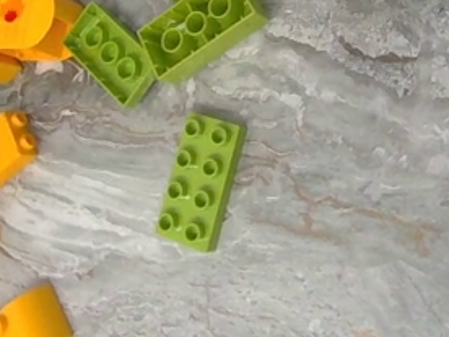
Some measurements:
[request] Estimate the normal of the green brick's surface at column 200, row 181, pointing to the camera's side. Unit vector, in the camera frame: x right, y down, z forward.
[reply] [-0.46, -0.03, -0.89]
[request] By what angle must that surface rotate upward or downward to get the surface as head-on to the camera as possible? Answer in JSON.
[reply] {"turn": "down", "degrees": 1}
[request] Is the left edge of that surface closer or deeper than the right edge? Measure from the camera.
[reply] deeper
